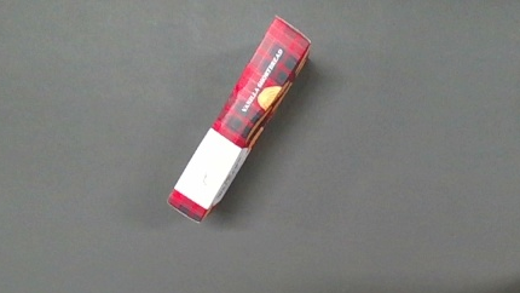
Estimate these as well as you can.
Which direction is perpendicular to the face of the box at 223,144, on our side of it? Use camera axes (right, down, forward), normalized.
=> [-0.07, -0.01, -1.00]
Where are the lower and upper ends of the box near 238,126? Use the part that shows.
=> 185,215 and 296,29
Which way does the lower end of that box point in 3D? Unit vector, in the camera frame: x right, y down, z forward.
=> [-0.54, 0.84, 0.02]
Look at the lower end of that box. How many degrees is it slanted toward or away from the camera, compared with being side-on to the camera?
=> 1 deg away from the camera.
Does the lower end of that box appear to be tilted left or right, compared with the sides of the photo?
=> Left.
